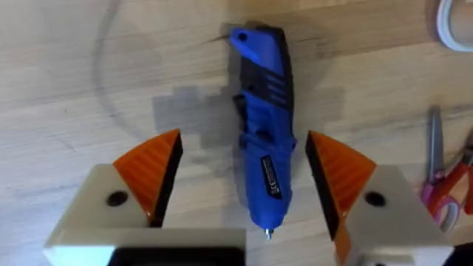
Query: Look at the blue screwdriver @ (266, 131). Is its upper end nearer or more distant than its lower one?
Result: nearer
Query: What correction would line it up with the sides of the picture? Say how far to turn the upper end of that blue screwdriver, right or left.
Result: turn it 2° right
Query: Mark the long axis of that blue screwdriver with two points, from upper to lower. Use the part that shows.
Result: (263, 25) and (270, 239)
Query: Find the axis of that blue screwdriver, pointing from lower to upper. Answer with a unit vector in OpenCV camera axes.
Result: (-0.07, -0.94, -0.35)
